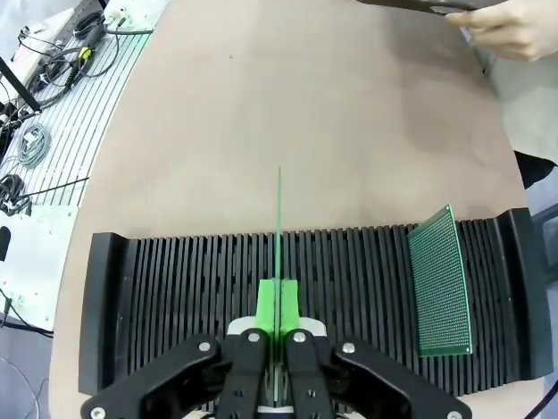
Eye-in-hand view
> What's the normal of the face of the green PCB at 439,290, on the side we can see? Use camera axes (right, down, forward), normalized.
x=-0.99, y=-0.04, z=-0.11
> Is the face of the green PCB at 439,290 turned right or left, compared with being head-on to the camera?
Left
